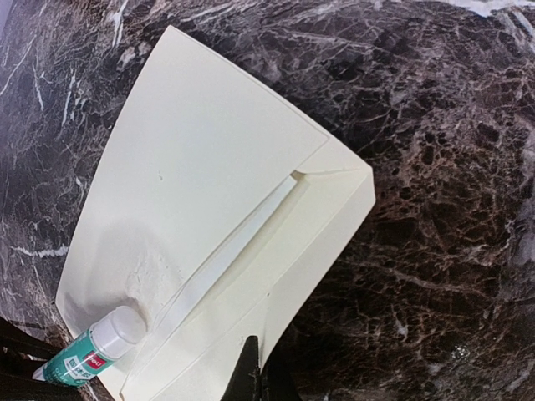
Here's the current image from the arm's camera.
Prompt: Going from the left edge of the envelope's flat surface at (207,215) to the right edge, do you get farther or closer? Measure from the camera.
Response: closer

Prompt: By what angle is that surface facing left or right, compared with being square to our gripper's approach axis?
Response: 29 degrees left

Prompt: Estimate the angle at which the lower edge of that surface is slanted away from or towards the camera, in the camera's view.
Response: 5 degrees away

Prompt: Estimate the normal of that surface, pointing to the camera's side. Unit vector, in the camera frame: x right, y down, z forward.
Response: x=-0.43, y=0.02, z=-0.90

